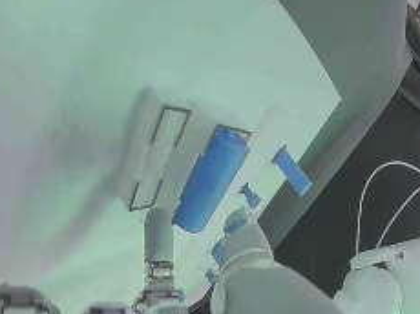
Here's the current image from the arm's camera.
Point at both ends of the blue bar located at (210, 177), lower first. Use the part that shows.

(181, 228) and (241, 126)

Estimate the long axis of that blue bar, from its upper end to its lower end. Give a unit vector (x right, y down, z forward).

[-0.55, 0.78, 0.31]

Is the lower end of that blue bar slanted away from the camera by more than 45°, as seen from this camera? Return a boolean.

false

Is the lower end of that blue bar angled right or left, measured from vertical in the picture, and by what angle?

31° left

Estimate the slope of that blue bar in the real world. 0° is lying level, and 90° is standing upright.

2°

